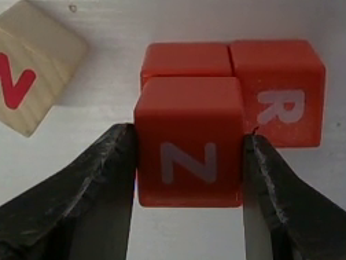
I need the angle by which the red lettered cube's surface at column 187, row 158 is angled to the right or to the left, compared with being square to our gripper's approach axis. 6° to the right.
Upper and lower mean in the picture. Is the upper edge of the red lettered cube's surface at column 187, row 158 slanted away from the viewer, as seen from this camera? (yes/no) No.
